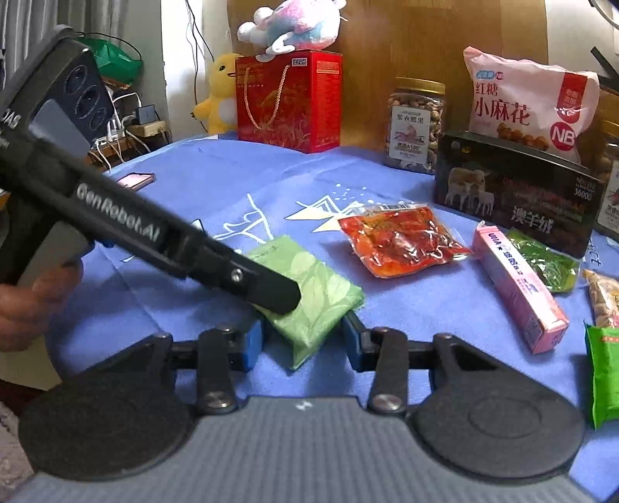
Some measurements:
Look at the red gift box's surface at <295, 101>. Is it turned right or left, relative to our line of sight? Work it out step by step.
Normal (right, down, forward): x=-0.58, y=0.45, z=-0.68
Result: left
